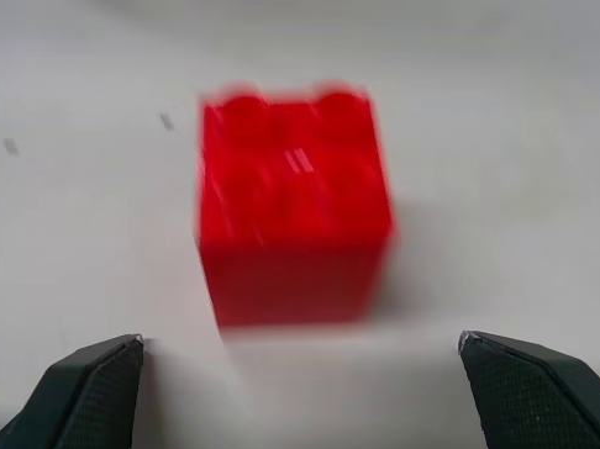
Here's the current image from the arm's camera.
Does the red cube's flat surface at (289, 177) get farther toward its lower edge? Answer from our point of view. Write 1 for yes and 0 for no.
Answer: 0
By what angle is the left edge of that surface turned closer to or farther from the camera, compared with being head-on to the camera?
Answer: 2 deg closer to the camera.
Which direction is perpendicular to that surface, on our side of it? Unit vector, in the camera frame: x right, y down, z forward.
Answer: [0.04, -0.52, -0.86]
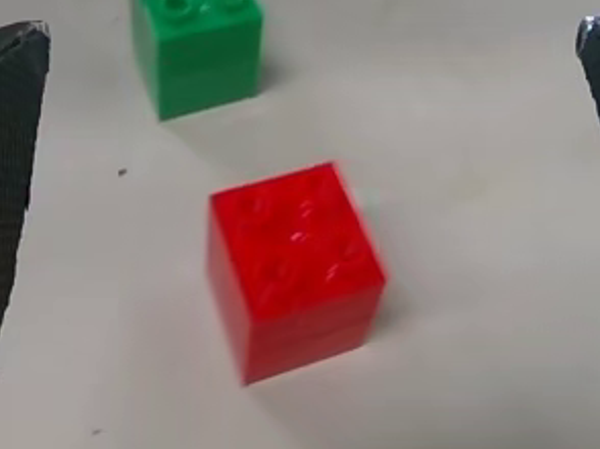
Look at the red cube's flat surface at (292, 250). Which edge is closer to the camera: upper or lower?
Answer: The lower edge.
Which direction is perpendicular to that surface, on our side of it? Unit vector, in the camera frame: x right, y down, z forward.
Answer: [0.01, -0.45, -0.89]
